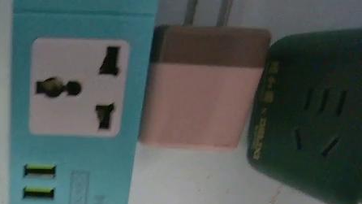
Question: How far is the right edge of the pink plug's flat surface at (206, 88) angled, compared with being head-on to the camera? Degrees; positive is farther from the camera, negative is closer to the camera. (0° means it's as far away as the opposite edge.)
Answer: 25

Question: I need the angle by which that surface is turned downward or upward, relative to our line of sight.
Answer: Downward by 8°.

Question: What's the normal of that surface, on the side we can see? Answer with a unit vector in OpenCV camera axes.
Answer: [0.36, 0.16, -0.92]

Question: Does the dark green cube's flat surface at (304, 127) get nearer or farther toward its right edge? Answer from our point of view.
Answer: Nearer.

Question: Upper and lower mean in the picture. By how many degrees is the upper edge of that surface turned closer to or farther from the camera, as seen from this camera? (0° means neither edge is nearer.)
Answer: Closer to the camera by 2°.

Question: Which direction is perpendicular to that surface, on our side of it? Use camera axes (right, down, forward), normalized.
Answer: [-0.89, 0.02, -0.45]

